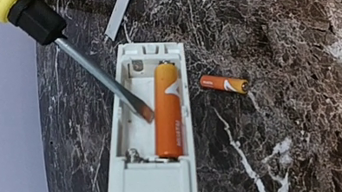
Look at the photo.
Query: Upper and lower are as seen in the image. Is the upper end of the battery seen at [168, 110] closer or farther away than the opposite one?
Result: Farther away
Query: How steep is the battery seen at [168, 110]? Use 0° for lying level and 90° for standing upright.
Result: 17 degrees
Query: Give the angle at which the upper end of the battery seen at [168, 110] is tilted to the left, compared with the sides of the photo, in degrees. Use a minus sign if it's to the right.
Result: 1
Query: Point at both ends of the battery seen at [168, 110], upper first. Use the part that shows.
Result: [167, 62] and [168, 158]
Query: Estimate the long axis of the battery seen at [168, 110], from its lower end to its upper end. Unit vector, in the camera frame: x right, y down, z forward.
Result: (-0.01, -0.80, 0.60)
